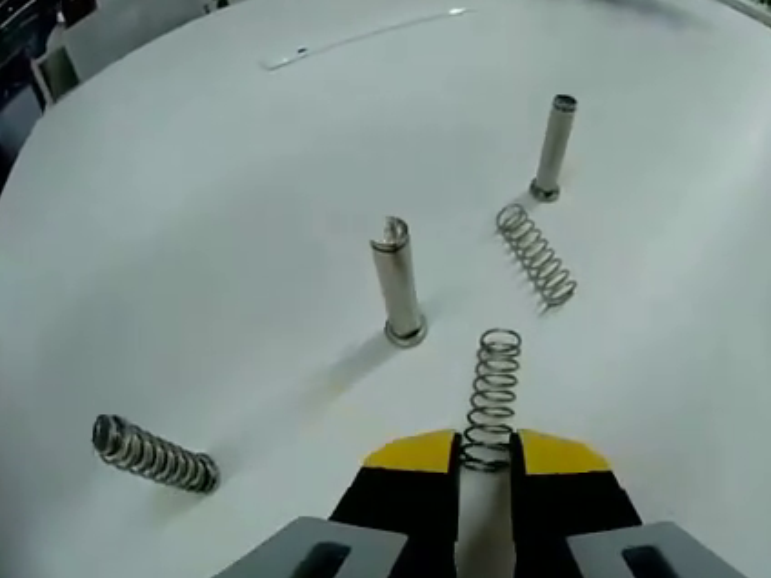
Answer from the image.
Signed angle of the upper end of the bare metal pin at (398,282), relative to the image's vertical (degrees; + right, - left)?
-10

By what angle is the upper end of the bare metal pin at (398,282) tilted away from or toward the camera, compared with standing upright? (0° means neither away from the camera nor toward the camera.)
away from the camera by 1 degree

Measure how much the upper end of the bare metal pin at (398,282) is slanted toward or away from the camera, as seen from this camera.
toward the camera by 55 degrees

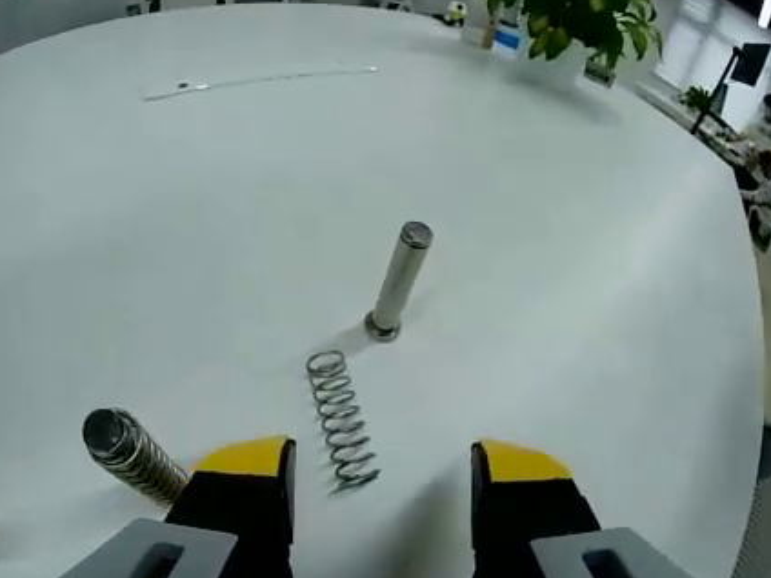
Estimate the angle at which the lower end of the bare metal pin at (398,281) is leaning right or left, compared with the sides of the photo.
left by 20 degrees

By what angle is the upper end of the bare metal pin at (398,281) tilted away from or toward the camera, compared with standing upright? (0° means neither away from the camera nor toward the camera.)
0 degrees

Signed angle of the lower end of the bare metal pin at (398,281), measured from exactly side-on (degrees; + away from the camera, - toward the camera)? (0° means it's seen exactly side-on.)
46

